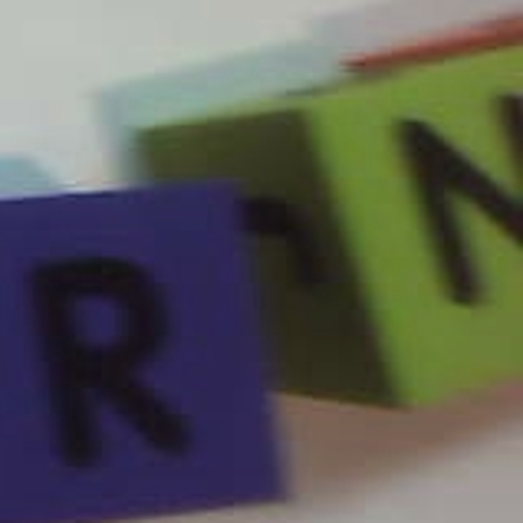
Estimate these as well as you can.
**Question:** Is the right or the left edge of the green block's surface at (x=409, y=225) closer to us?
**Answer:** left

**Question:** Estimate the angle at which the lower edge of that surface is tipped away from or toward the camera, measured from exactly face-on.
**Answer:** toward by 4 degrees

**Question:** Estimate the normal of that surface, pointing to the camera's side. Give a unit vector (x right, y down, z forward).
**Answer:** x=0.56, y=-0.03, z=-0.82

